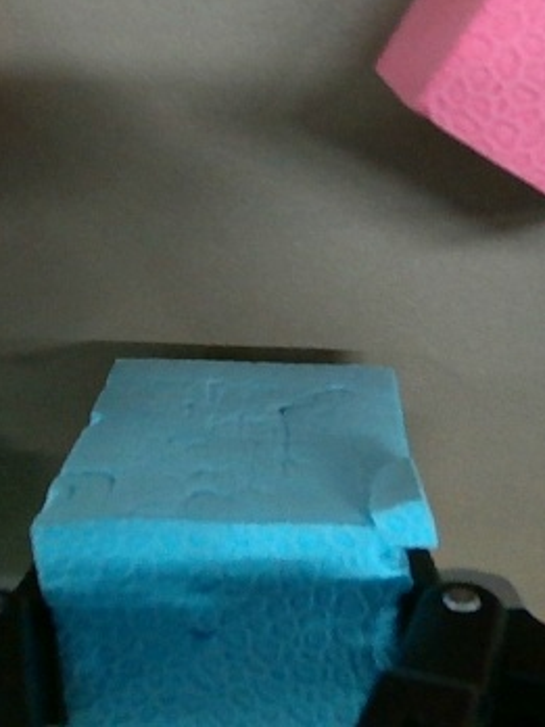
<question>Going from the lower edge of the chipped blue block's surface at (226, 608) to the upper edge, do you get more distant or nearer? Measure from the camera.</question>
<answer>Nearer.</answer>
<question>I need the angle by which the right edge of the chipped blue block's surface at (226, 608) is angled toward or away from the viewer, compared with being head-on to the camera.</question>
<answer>5° toward.</answer>
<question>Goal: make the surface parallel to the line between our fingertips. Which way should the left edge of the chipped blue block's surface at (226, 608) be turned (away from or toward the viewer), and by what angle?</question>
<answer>0°.</answer>
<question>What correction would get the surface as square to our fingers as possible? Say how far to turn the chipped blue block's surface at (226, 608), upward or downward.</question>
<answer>Turn it 6° up.</answer>
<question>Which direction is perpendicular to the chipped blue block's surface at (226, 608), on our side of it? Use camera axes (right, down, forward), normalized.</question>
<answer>[-0.02, 0.38, -0.92]</answer>
